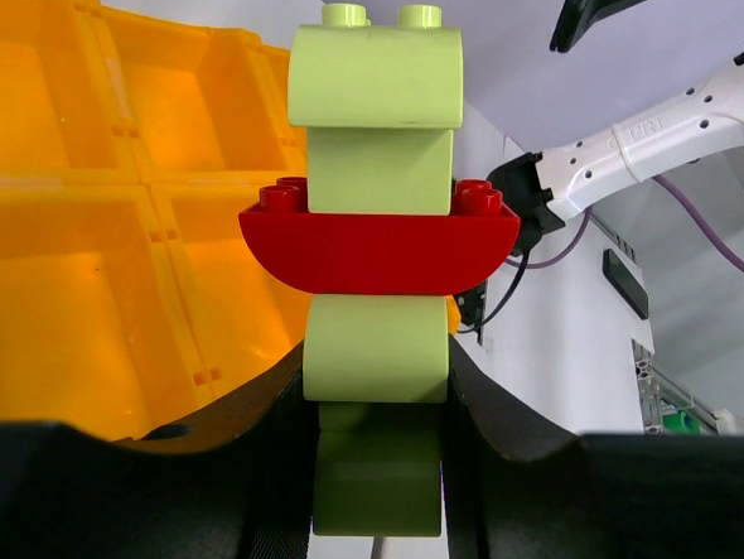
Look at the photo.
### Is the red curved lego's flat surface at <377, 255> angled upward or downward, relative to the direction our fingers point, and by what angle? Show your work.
Normal (right, down, forward): x=-0.09, y=0.38, z=-0.92
Fingers: x=0.05, y=-0.77, z=0.64
Result: Upward by 28°

